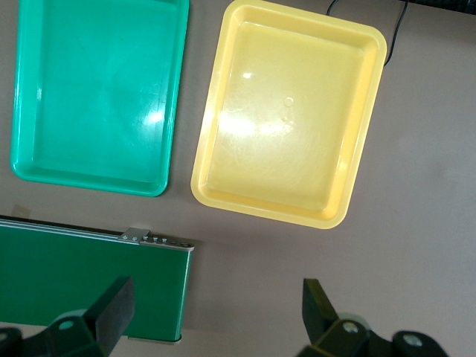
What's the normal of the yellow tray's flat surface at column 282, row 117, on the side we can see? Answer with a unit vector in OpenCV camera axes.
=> x=0.02, y=0.10, z=-0.99
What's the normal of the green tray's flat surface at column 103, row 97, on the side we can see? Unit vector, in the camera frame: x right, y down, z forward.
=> x=0.03, y=0.10, z=-0.99
